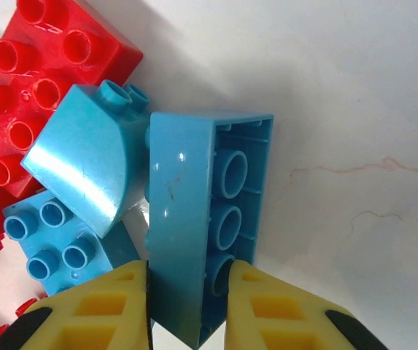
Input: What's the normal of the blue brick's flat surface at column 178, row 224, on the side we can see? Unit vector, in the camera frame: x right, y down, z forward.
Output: [-0.37, 0.23, -0.90]
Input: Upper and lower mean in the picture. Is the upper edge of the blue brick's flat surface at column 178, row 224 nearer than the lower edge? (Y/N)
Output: Y
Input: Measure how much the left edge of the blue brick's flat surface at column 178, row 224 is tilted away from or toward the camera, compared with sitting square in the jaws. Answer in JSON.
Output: {"direction": "away", "degrees": 26}
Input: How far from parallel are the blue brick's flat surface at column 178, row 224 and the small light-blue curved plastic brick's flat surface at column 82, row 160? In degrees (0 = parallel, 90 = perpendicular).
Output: 16°
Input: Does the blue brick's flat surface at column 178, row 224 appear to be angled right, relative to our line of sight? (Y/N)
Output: N
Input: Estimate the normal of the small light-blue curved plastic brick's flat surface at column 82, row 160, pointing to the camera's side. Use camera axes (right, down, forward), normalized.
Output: [-0.10, 0.23, -0.97]
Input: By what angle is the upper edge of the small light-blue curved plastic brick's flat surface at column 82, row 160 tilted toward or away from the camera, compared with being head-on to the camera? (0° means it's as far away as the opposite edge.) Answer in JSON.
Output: {"direction": "toward", "degrees": 12}
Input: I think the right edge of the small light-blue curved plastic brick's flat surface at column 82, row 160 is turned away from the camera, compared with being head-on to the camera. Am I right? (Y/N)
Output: N
